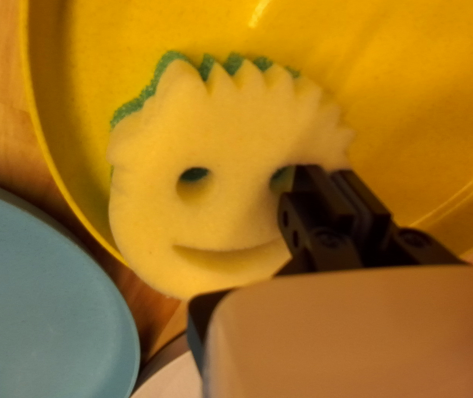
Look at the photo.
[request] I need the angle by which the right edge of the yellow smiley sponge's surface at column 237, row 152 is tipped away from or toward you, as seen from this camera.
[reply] 18 degrees away
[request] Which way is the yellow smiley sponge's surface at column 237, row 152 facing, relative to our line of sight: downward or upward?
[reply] down
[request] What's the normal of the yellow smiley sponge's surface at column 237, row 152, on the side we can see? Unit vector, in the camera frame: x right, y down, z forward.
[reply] (0.29, 0.42, -0.86)
